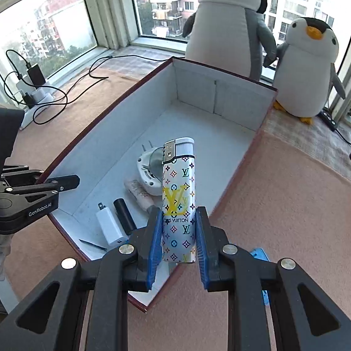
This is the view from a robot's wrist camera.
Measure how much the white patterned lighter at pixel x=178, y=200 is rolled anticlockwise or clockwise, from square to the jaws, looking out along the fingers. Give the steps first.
Ends: upper x=179, y=137; lower x=178, y=262
Axis, lower to upper (right, down, forward): (0.01, -0.97, 0.24)
Fingers: (0.01, -0.32, 0.95)
Result: 0°.
